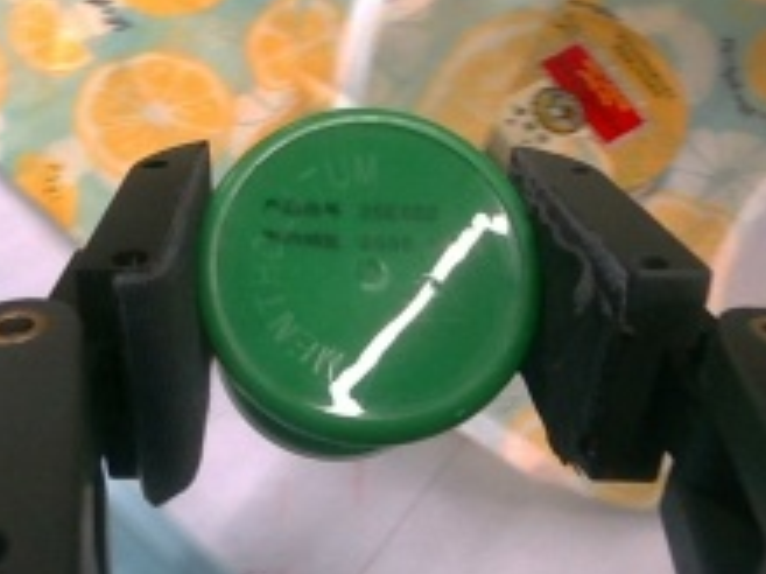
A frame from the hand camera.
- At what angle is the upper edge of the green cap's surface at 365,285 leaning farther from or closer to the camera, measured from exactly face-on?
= Farther by 15 degrees.
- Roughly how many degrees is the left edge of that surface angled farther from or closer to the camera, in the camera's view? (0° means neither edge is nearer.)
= Closer by 7 degrees.
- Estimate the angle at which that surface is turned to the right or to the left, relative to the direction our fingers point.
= Right by 3 degrees.
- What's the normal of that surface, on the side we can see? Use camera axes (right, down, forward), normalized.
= (0.14, -0.25, -0.96)
